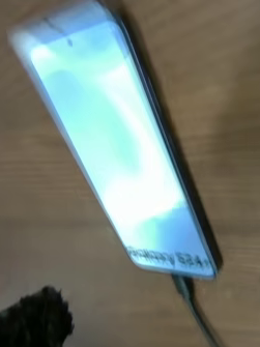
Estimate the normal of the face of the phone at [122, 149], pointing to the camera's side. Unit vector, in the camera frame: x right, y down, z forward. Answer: (-0.60, 0.50, -0.62)
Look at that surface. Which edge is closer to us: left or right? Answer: right
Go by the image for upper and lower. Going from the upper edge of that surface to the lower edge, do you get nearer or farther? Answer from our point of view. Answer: farther
